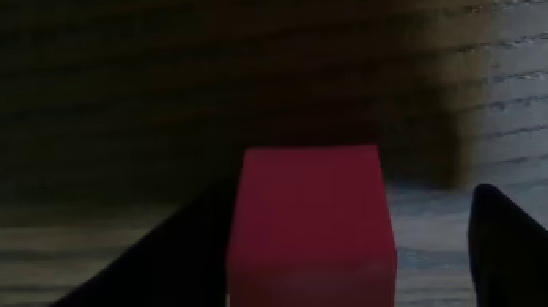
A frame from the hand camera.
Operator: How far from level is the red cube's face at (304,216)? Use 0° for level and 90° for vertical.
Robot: 89 deg
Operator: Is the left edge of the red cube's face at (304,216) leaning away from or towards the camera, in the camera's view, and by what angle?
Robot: 1 deg away
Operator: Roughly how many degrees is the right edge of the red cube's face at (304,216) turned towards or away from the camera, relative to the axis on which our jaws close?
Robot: 3 deg away
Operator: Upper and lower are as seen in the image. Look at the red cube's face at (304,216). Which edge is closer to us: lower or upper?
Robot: lower
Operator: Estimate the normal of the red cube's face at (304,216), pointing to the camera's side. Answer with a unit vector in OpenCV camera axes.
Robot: [-0.04, -0.77, -0.64]
